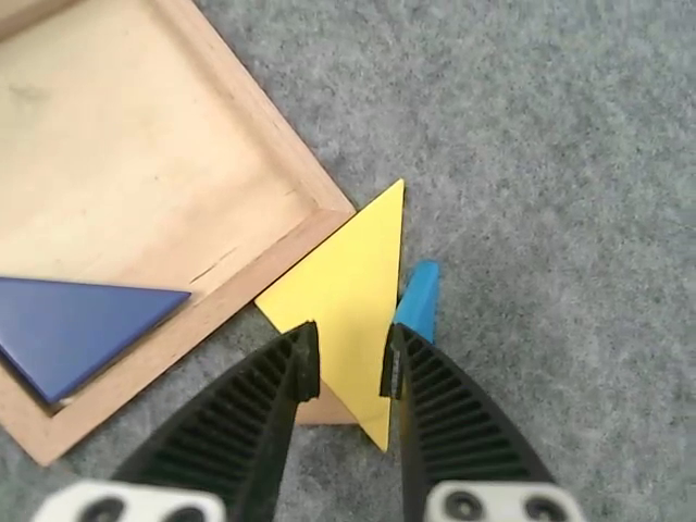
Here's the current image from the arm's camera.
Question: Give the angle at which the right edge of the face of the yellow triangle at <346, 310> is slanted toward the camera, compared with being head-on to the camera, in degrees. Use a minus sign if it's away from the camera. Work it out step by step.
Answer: Normal (right, down, forward): (0.24, -0.10, -0.97)
Result: -13

